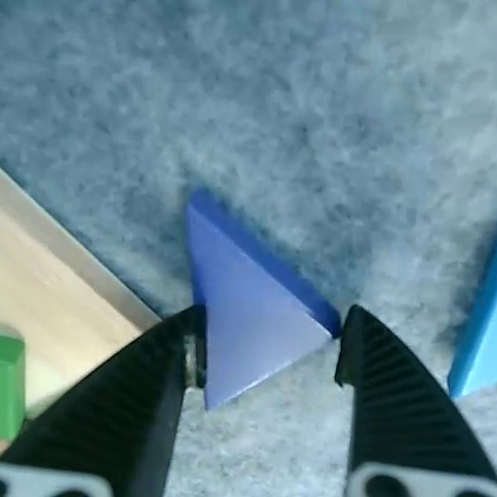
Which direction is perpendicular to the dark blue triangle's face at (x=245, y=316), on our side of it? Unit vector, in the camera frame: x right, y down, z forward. x=-0.09, y=0.54, z=-0.84
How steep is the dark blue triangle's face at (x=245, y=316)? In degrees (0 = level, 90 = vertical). 3 degrees.
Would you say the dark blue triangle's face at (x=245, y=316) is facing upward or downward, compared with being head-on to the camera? Downward.
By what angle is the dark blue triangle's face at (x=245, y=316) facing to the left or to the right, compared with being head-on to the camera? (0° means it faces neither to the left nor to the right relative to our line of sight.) 7 degrees to the left.
